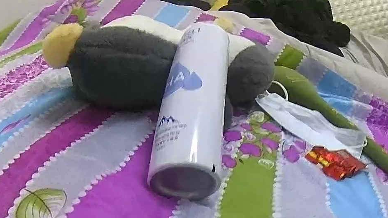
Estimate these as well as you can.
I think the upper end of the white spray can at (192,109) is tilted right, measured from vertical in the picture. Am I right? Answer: yes
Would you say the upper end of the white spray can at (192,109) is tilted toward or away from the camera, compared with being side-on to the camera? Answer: away
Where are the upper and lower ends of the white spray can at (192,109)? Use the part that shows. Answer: (210,23) and (182,199)
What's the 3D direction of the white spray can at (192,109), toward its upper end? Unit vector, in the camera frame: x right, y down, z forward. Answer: [0.08, -0.73, 0.68]
